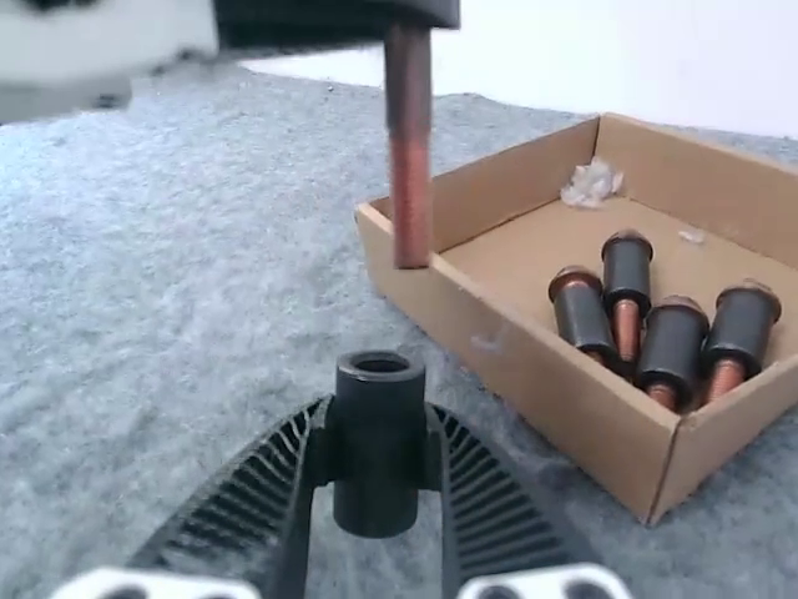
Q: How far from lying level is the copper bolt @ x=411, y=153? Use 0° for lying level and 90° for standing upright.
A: 67°.
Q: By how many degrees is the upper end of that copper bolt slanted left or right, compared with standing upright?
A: 5° right.
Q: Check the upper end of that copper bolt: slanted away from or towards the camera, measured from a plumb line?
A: Away from the camera.
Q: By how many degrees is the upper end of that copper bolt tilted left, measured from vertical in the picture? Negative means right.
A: 1
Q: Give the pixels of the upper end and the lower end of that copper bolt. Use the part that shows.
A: x=409, y=25 and x=413, y=267
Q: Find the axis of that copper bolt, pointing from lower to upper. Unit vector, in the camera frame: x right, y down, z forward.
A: (-0.02, -0.98, -0.22)
